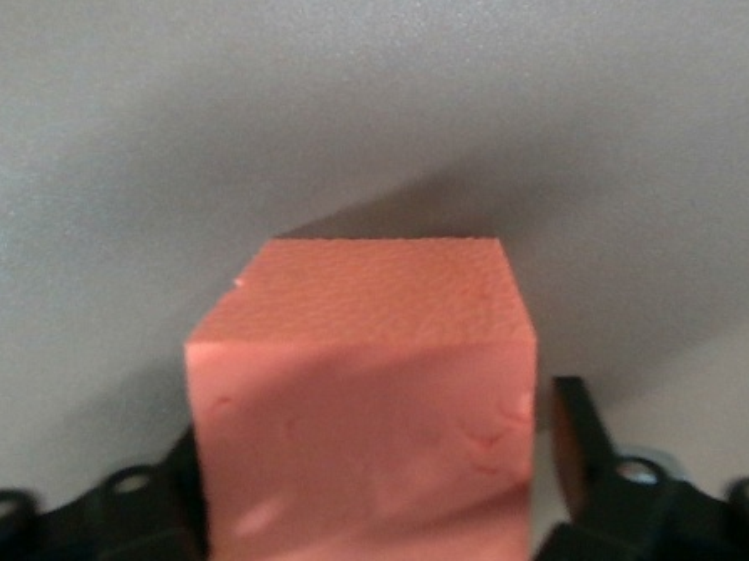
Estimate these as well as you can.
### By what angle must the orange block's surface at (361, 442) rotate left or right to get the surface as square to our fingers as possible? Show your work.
Normal (right, down, forward): [-0.08, 0.36, -0.93]
Fingers: [0.10, -0.29, 0.95]
Result: turn it 1 deg left

